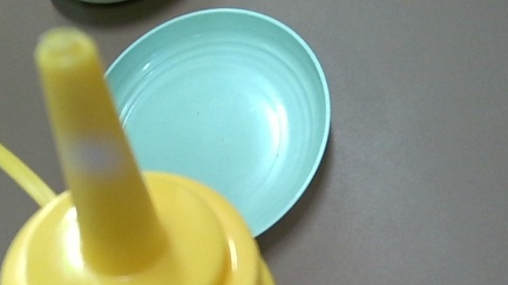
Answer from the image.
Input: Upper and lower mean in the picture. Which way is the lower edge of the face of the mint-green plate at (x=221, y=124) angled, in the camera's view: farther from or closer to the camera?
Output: Closer
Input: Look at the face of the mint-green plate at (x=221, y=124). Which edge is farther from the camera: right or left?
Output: Left
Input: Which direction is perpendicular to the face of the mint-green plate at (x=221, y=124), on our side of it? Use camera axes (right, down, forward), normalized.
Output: (-0.24, -0.44, -0.87)
